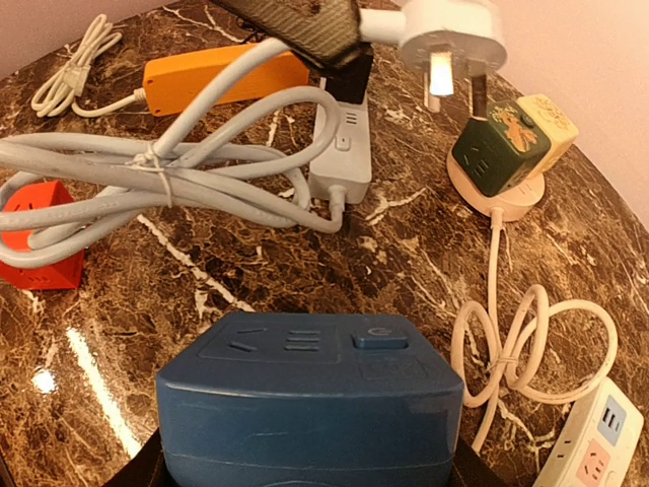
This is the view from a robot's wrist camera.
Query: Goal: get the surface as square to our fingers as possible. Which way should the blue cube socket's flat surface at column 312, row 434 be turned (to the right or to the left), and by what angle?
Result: Turn it 1° to the left
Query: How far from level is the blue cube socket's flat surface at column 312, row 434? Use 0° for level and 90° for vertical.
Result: 29°
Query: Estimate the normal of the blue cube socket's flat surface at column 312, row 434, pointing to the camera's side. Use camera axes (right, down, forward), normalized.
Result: [0.03, 0.01, -1.00]
